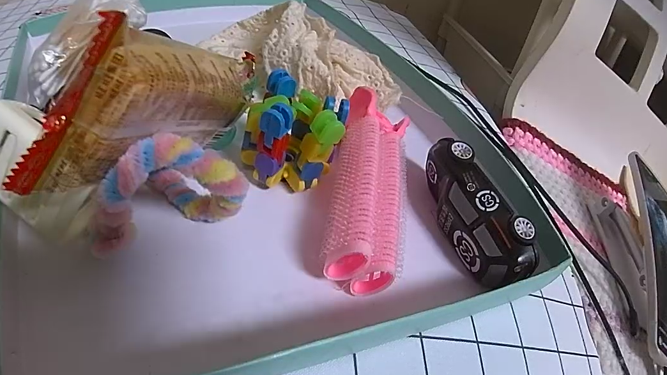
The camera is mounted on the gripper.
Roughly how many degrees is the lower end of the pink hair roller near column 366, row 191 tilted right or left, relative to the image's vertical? 3° left.
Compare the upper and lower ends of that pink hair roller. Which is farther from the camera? Upper.
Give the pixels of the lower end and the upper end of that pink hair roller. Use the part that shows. column 357, row 295 and column 368, row 88
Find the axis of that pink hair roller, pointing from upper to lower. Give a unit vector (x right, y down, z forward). [-0.11, 0.69, -0.71]
